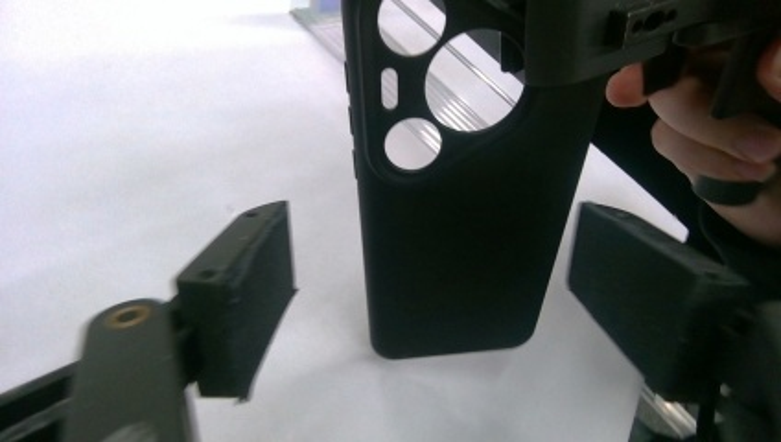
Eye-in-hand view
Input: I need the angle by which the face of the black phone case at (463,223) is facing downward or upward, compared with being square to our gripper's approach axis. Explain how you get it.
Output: Normal (right, down, forward): (0.08, 0.59, -0.80)
Fingers: (0.00, -0.30, 0.95)
Result: 19° downward.
